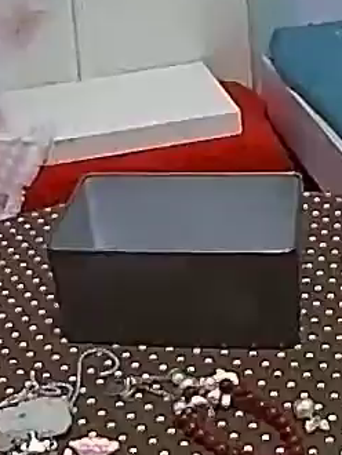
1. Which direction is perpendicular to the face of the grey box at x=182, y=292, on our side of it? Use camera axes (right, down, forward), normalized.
[-0.16, 0.51, -0.85]
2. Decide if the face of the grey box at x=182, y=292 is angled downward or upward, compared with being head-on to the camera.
downward
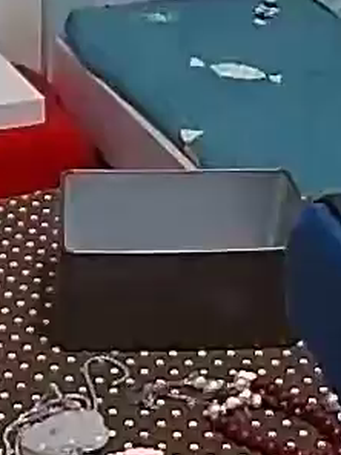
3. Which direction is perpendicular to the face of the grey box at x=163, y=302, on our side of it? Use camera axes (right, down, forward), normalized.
[0.11, 0.52, -0.85]
